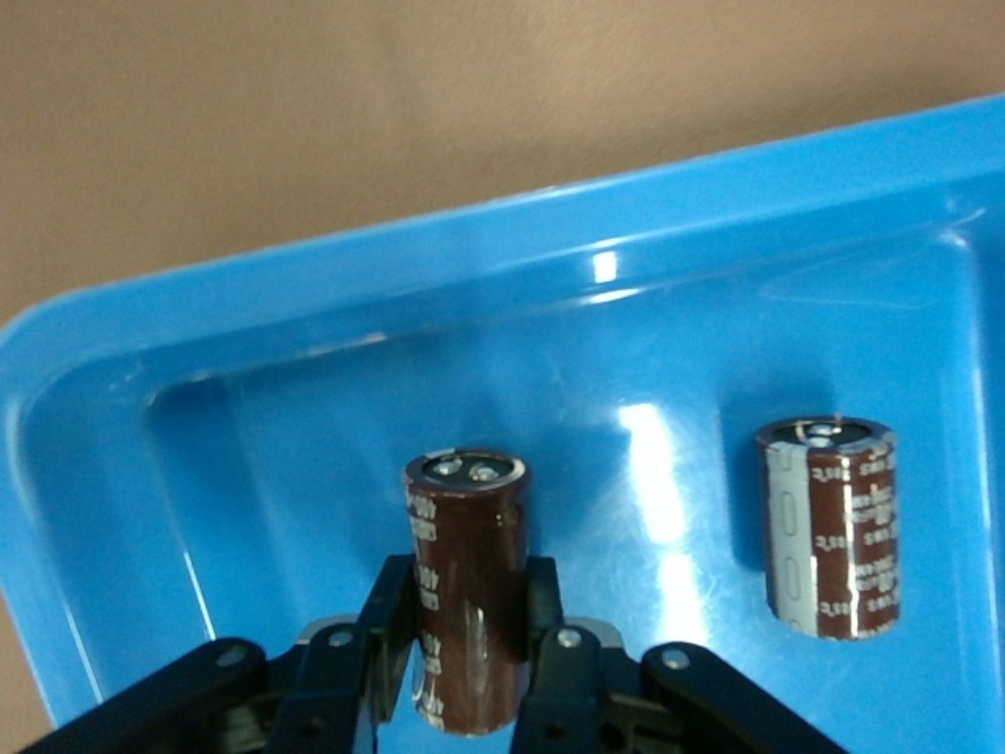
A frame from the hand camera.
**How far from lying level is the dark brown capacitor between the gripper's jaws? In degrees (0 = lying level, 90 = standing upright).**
1°

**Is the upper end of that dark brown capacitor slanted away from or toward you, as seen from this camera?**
Toward

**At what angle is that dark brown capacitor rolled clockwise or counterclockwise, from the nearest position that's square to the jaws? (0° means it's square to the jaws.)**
0°

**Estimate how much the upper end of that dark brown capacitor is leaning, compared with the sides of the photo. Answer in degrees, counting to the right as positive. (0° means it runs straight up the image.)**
-2

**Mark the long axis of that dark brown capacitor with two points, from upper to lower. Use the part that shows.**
(465, 449) and (475, 734)

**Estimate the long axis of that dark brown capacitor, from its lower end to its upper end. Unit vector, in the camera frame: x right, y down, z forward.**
x=-0.02, y=-0.99, z=-0.16

